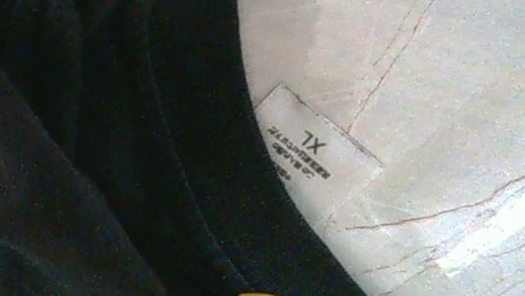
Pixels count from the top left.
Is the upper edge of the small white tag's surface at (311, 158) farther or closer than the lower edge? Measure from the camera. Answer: closer
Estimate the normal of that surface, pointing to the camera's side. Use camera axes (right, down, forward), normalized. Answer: [0.04, 0.31, -0.95]
